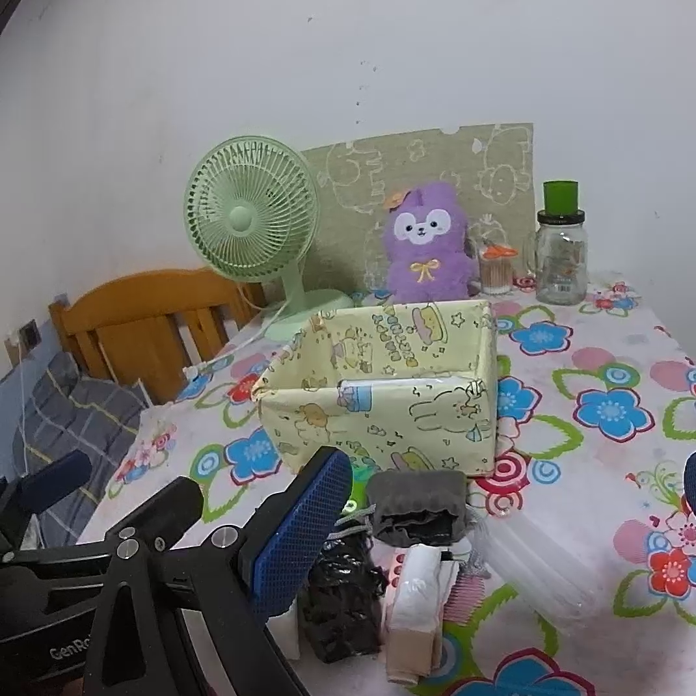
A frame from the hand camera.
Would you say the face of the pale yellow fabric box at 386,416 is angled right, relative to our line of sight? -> No
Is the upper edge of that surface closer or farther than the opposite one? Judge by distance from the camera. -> Closer
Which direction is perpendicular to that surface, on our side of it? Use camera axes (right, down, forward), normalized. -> x=-0.30, y=0.48, z=-0.83
